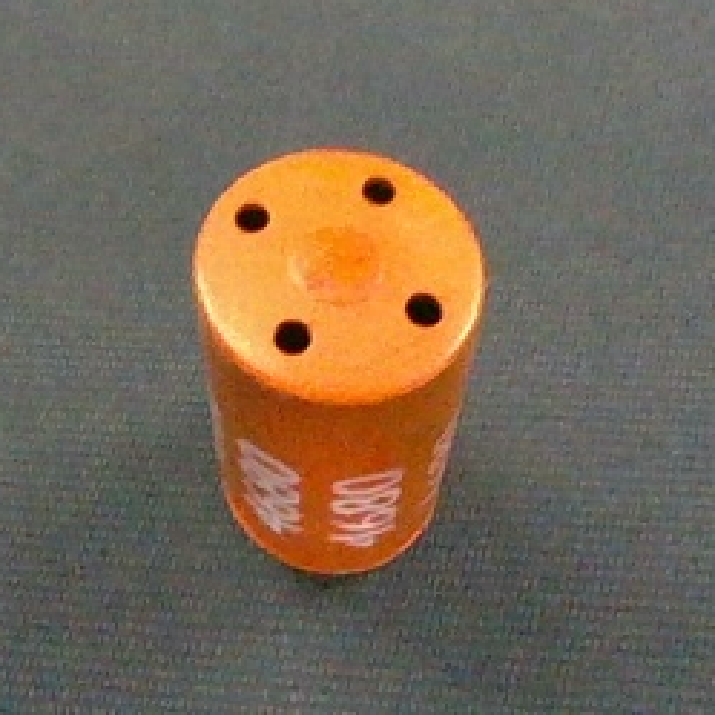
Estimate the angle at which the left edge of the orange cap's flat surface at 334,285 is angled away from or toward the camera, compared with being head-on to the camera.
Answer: 4° toward the camera
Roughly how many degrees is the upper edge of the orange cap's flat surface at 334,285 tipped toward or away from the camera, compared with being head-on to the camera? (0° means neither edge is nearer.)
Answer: 32° away from the camera
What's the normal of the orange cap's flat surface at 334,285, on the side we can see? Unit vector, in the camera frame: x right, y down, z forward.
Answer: x=0.07, y=-0.48, z=-0.88
